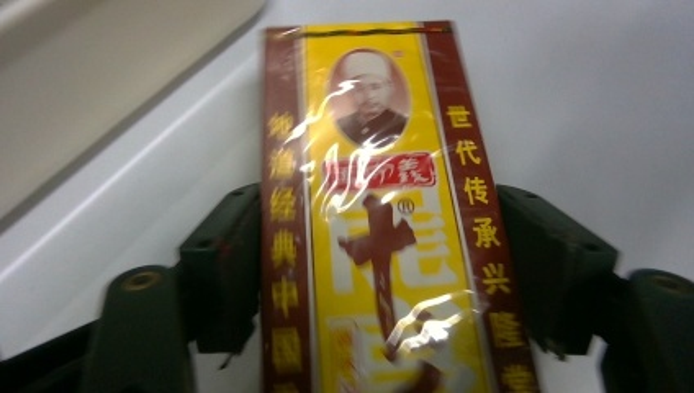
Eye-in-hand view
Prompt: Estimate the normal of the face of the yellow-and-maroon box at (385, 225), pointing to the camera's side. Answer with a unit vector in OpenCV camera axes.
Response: x=0.02, y=-0.35, z=-0.94

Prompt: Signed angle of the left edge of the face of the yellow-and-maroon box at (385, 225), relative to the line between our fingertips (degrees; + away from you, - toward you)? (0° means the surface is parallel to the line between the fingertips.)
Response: -1

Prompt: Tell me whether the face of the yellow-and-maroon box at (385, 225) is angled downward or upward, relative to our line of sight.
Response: Upward

